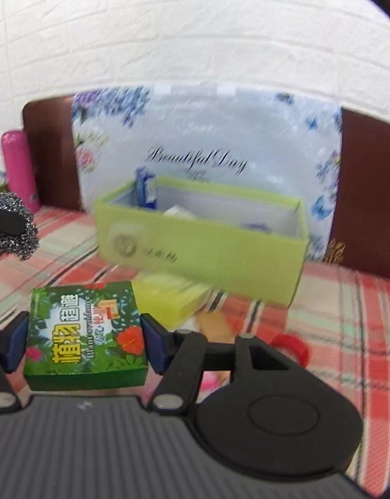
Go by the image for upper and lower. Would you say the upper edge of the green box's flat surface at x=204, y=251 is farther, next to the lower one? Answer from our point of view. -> no
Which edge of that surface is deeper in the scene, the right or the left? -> the left edge
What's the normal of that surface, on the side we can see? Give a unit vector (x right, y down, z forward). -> [-0.30, 0.47, -0.83]
